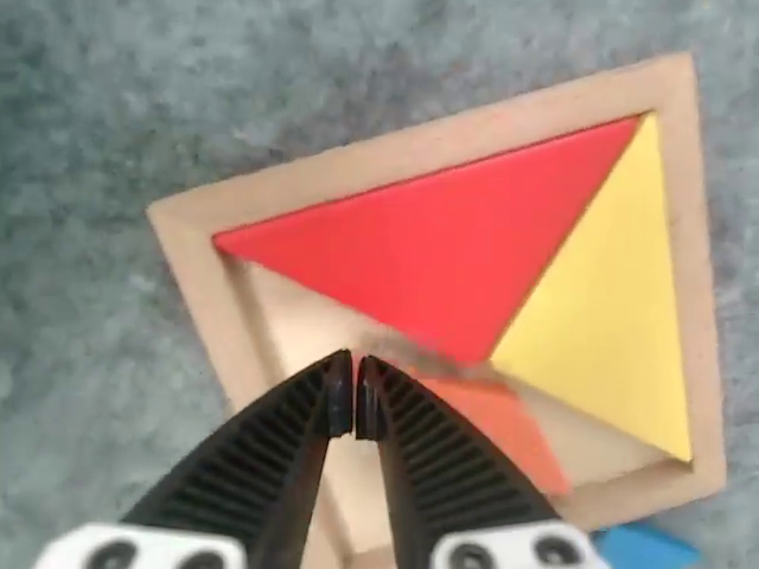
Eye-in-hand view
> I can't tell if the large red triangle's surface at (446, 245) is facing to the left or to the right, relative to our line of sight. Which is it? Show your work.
Normal (right, down, forward): (0.11, 0.31, -0.94)
Result: Right.
